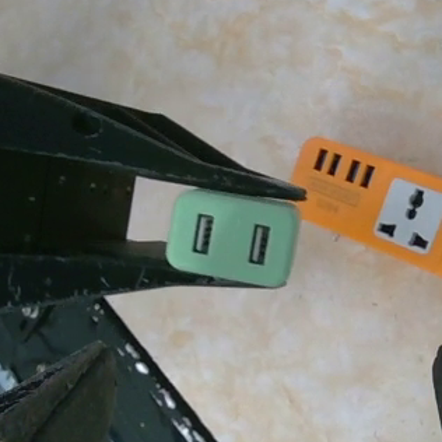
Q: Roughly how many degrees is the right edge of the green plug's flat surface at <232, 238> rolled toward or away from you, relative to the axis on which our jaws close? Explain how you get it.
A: Normal (right, down, forward): (-0.14, 0.06, -0.99)
Line between the fingertips: (0.99, 0.00, -0.11)
Result: toward by 2 degrees
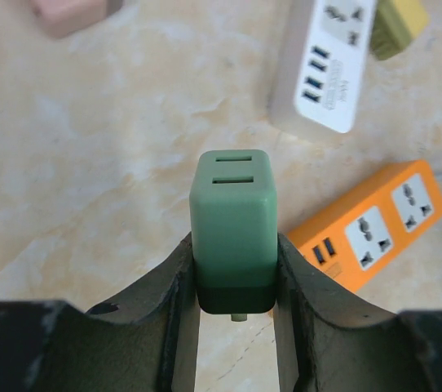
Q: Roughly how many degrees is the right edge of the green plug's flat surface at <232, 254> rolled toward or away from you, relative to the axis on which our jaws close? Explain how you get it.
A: Normal (right, down, forward): (-0.04, 0.40, -0.92)
Line between the fingertips: (1.00, 0.00, -0.05)
Result: 0 degrees
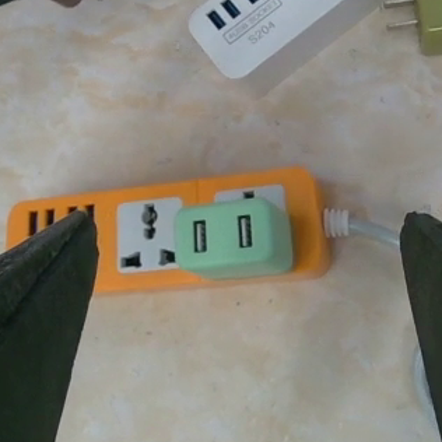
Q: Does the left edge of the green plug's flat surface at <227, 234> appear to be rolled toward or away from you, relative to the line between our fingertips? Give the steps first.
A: Normal (right, down, forward): (-0.30, -0.17, -0.94)
Line between the fingertips: (1.00, 0.01, -0.07)
Result: away
